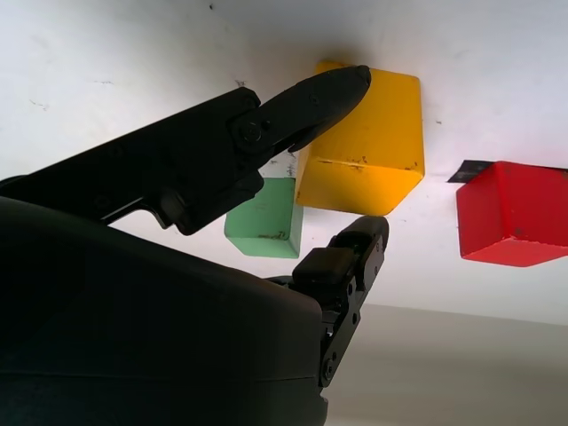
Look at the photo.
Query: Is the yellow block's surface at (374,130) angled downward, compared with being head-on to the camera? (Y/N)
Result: N
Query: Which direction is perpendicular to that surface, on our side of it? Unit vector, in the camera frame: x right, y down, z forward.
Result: [0.05, -0.39, -0.92]
